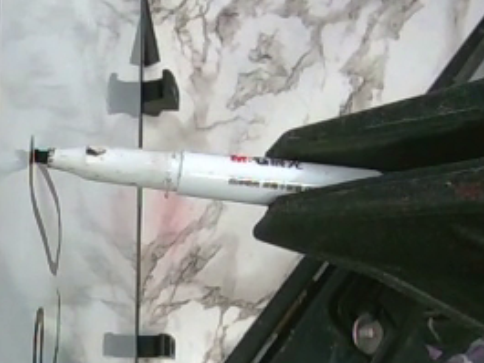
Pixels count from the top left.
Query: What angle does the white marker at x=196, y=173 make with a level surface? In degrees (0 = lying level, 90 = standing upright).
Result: 37°
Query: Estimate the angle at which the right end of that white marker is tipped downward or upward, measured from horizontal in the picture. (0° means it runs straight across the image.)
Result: down by 5°
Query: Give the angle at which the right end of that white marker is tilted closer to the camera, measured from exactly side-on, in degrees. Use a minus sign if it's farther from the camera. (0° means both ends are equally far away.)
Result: -1
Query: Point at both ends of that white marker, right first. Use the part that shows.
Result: x=376, y=188 and x=33, y=160
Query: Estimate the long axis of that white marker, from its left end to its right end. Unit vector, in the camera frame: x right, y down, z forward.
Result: [0.99, 0.11, 0.08]
